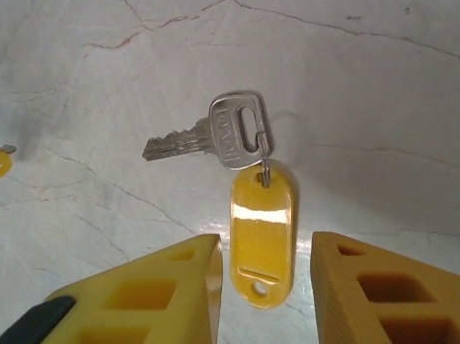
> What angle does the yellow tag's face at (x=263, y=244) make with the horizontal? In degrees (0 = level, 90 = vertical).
1 deg
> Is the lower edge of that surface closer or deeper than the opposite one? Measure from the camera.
deeper
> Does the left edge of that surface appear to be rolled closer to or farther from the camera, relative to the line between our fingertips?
farther
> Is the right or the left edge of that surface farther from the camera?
left
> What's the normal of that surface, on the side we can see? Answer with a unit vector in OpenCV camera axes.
[-0.48, 0.24, -0.85]
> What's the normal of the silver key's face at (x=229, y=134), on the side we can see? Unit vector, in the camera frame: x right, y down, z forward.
[-0.51, 0.20, -0.84]
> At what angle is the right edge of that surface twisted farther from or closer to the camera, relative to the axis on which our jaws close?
26 deg closer
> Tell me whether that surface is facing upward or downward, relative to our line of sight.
down
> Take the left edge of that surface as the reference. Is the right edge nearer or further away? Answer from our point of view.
nearer
